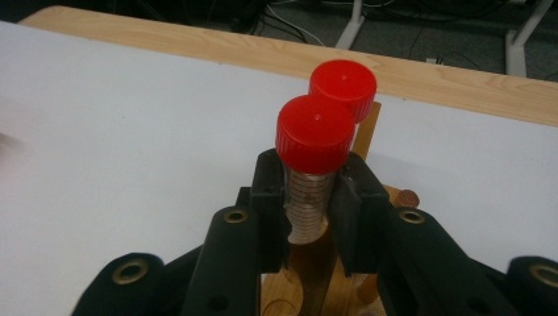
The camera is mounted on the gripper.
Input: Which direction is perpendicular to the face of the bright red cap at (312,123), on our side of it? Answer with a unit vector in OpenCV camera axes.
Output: [-0.01, -0.54, -0.84]
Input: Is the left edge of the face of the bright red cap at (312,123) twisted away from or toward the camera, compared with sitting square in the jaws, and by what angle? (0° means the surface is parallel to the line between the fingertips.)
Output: Away from the camera by 1 deg.
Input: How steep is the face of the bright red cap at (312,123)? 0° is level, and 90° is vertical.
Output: 6 deg.
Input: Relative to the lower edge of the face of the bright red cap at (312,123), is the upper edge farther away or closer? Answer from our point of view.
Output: Farther away.
